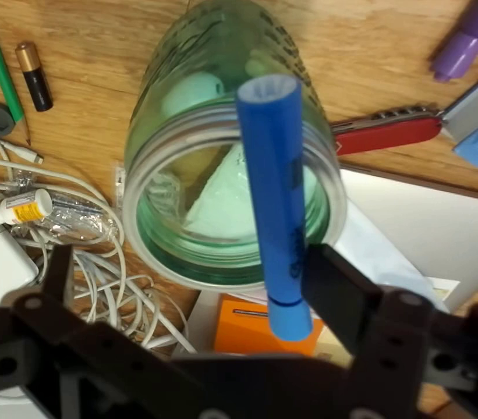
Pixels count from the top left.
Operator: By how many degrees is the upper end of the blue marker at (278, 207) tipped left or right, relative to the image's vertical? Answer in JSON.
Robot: {"direction": "left", "degrees": 5}
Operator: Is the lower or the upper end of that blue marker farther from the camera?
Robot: the lower end
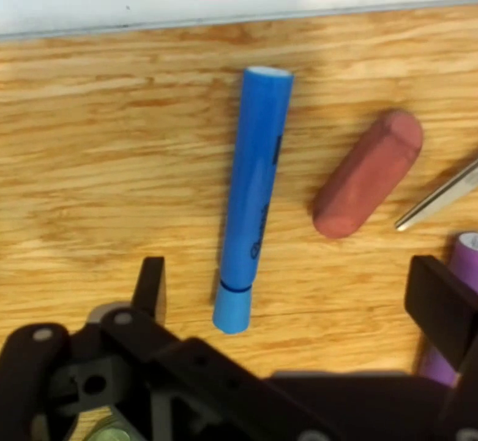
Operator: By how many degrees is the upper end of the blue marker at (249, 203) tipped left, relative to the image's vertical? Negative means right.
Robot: -9
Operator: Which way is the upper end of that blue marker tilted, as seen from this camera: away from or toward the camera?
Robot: toward
